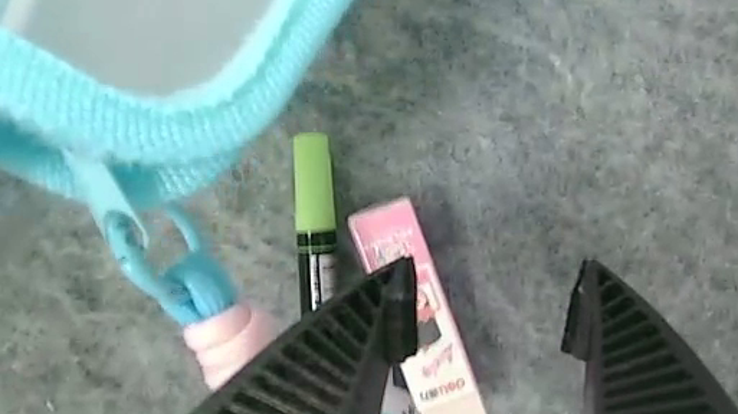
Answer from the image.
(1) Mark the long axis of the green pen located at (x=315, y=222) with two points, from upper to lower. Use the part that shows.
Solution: (x=312, y=133) and (x=318, y=312)
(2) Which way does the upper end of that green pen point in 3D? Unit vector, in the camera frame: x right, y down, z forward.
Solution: [-0.04, -1.00, 0.06]
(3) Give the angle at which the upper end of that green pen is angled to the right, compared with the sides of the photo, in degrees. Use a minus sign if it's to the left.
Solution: -2
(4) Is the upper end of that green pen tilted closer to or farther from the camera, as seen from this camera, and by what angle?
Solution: 2 degrees farther.
